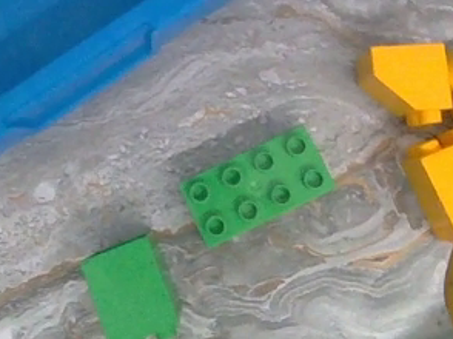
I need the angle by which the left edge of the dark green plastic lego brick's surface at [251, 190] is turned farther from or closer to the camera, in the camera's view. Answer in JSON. {"direction": "closer", "degrees": 4}
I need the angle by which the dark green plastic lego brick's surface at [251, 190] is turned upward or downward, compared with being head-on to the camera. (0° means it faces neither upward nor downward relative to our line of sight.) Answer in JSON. {"direction": "down", "degrees": 2}
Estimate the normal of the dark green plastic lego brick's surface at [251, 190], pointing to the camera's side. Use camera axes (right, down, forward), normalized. [0.03, 0.01, -1.00]
